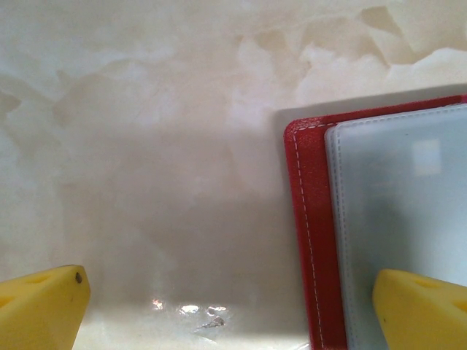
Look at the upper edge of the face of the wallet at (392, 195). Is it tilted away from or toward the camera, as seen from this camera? toward
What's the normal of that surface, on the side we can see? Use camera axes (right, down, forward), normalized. (0.00, 0.10, -0.99)
